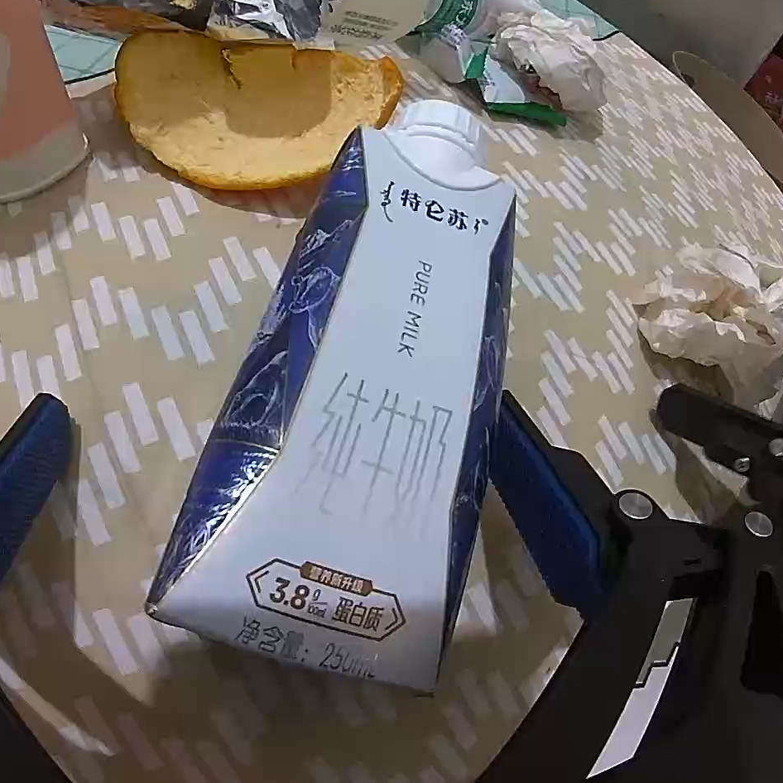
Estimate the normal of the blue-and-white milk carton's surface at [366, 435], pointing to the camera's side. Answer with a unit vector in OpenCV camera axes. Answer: x=0.33, y=-0.36, z=-0.87
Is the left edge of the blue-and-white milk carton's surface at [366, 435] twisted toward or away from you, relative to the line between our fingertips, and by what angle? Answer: Toward me by 7°.
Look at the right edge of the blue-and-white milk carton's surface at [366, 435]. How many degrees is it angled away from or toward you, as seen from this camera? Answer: Away from me by 18°.
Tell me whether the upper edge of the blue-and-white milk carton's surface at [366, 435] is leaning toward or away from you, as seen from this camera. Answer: Away from me.
